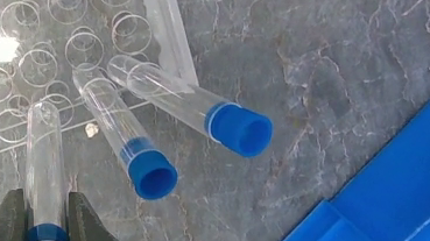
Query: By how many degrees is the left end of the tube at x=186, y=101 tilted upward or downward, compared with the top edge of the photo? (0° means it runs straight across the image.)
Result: up by 29 degrees
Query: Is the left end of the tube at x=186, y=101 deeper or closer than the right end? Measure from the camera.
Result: deeper
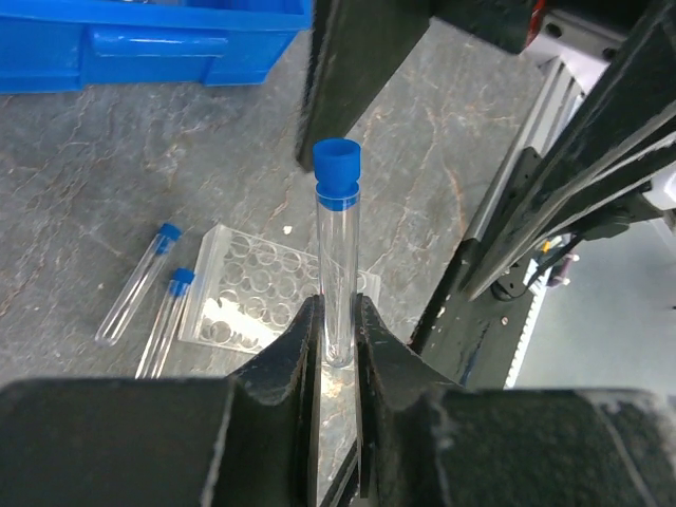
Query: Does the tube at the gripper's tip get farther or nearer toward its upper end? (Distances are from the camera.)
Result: nearer
